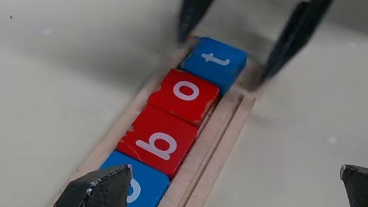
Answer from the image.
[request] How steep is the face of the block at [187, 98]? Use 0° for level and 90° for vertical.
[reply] 1 degree.
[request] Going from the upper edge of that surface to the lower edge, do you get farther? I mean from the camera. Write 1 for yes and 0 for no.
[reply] 0
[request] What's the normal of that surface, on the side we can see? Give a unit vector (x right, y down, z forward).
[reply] x=0.10, y=-0.59, z=-0.80
